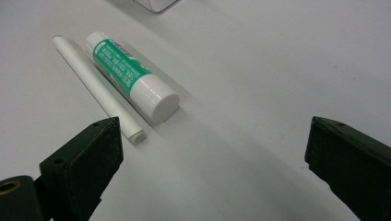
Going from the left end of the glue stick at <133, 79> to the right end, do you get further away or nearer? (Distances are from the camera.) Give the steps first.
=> Ends: right <171, 114>; left <88, 37>
Axis, left to right (right, down, forward): [0.71, 0.61, -0.36]
Result: nearer
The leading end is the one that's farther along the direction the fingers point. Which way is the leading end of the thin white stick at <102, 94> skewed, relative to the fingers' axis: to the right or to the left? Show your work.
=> Ends: upper <55, 37>; lower <141, 141>
Axis, lower to upper (right, down, forward): [-0.68, -0.62, 0.40]
Fingers: [-0.01, -0.30, 0.96]
Result: left
